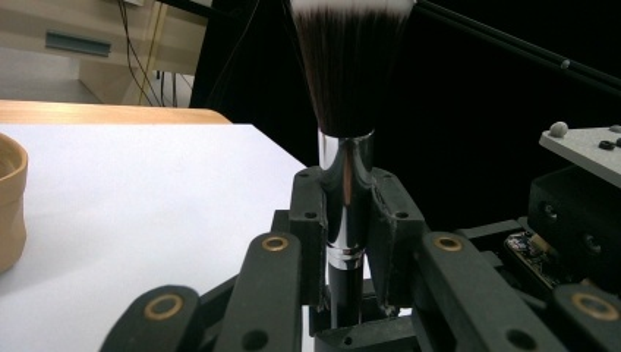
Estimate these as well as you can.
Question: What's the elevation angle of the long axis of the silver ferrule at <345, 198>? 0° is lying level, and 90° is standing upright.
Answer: 62 degrees

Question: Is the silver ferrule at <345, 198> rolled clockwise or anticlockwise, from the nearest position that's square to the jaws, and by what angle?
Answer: anticlockwise by 4 degrees

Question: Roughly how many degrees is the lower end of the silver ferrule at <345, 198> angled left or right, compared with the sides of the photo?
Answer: right by 2 degrees

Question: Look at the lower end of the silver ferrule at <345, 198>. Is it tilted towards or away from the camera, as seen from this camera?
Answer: away

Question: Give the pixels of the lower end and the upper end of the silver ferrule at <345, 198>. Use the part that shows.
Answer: <348, 269> and <343, 130>

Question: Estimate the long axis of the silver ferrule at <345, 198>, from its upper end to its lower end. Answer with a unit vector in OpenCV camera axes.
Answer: (0.08, 0.91, 0.41)

